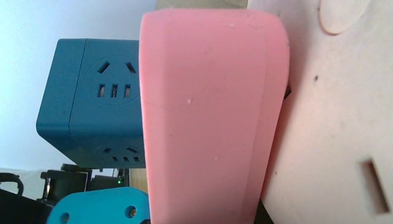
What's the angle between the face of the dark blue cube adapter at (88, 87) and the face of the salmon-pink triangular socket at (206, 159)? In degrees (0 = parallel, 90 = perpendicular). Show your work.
Normal (right, down, forward): x=0.04, y=-0.46, z=-0.89
Other normal: x=-0.01, y=0.35, z=-0.94
Result: 48 degrees
